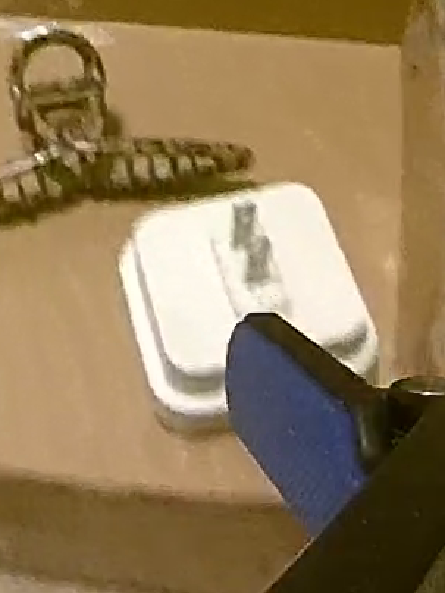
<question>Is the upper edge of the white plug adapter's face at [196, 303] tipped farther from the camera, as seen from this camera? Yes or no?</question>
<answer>yes</answer>
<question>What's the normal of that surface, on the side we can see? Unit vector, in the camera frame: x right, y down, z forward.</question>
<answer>x=0.01, y=-0.56, z=-0.83</answer>
